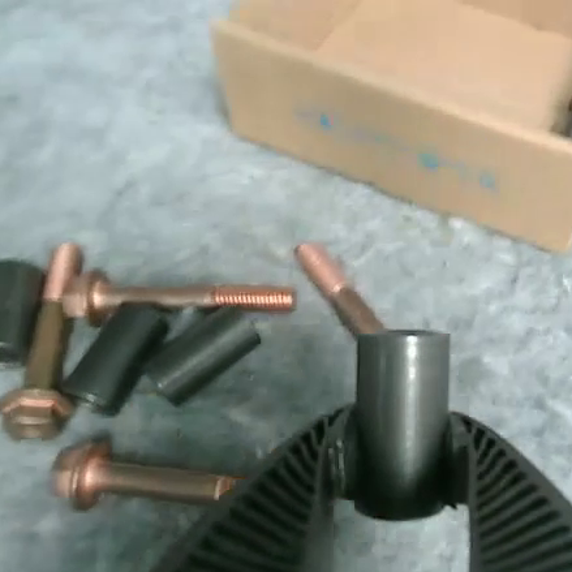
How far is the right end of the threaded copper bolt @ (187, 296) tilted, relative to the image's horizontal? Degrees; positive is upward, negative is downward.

0

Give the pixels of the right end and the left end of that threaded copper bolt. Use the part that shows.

(295, 296) and (63, 296)

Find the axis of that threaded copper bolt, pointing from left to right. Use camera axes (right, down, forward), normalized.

x=1.00, y=0.00, z=-0.06

